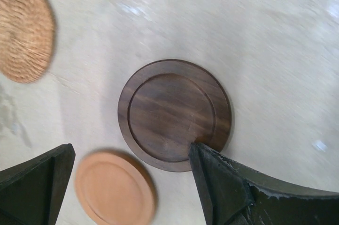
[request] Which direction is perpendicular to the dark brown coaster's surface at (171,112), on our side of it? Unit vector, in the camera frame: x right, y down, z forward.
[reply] [-0.27, 0.18, -0.94]
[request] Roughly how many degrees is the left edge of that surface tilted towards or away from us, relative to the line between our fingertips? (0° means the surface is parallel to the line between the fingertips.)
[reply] away from us by 23 degrees
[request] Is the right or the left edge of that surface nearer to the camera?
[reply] the right edge
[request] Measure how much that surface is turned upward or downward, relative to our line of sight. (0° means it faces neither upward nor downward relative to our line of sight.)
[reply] downward by 11 degrees
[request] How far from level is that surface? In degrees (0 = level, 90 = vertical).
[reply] 1 degree
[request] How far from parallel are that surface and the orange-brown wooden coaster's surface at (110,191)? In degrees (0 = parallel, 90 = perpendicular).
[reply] 3 degrees
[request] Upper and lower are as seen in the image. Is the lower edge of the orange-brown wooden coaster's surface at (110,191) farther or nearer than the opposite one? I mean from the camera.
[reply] farther
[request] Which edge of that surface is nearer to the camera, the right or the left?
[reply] the right edge
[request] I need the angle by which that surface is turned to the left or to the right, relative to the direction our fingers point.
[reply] to the left by 27 degrees
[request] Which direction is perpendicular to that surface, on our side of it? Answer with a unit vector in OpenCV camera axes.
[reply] [-0.26, 0.23, -0.94]
